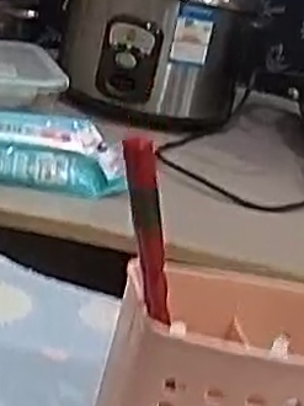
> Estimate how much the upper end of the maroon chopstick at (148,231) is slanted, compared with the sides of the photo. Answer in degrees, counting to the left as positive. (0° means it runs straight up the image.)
7
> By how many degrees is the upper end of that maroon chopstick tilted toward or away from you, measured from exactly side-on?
32° toward me
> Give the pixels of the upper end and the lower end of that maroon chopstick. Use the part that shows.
(136,136) and (159,327)
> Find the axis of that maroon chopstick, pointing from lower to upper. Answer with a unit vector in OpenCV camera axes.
(-0.10, -0.87, -0.48)
